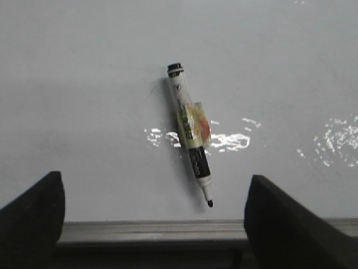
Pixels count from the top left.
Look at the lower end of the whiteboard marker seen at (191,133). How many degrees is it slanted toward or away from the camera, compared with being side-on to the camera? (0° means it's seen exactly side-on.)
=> 7 degrees away from the camera.
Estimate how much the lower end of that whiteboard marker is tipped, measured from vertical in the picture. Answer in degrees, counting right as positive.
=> 15
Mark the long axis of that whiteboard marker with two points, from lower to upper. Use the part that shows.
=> (211,207) and (173,63)
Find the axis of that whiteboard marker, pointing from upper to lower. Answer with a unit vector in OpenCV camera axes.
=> [0.25, 0.96, 0.11]
